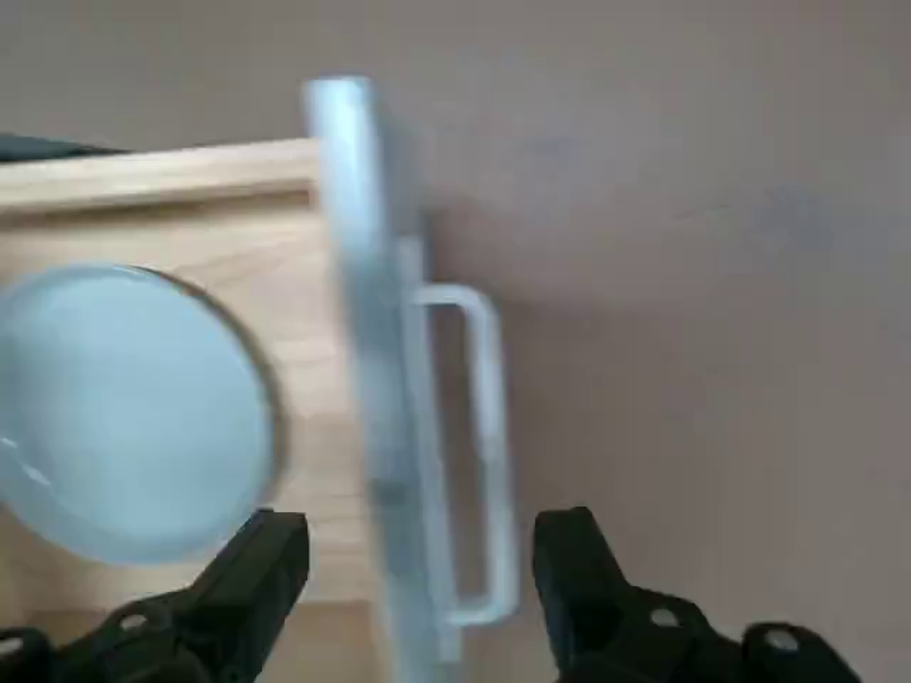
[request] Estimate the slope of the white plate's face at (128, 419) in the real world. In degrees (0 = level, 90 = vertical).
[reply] 2°
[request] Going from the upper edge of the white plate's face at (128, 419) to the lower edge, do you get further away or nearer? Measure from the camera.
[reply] further away
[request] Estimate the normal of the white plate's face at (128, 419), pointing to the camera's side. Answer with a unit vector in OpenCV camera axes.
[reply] (-0.02, 0.23, -0.97)
